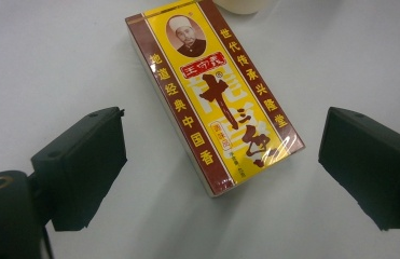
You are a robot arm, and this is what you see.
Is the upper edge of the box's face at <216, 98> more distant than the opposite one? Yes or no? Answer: yes
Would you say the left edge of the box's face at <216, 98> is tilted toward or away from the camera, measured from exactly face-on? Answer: toward
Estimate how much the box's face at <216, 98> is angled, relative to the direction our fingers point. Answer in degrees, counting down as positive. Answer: -36
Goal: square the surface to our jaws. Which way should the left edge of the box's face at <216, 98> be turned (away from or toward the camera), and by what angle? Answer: turn it 7° away from the camera
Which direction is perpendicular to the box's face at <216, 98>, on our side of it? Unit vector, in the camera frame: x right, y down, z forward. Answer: (0.09, -0.31, -0.95)
